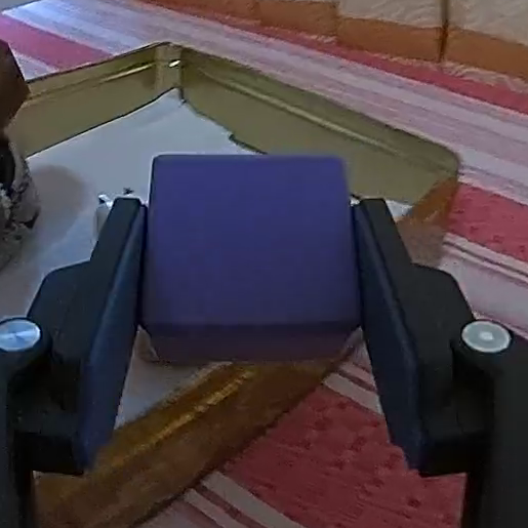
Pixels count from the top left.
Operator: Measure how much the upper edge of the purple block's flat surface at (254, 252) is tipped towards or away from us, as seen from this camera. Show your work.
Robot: Normal (right, down, forward): [-0.02, -0.41, -0.91]
Result: 25° away from us.
